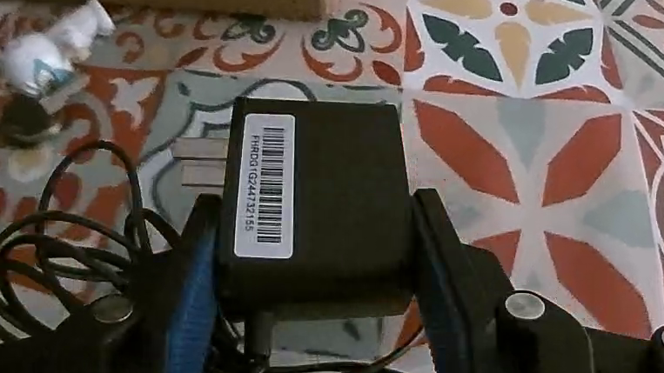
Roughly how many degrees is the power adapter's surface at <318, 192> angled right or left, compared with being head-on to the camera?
3° right
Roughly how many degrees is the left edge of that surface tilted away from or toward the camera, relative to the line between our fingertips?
2° toward
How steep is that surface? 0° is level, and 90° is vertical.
7°
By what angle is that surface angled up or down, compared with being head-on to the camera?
30° up
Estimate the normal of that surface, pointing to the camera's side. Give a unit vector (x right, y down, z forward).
x=0.07, y=-0.52, z=-0.85
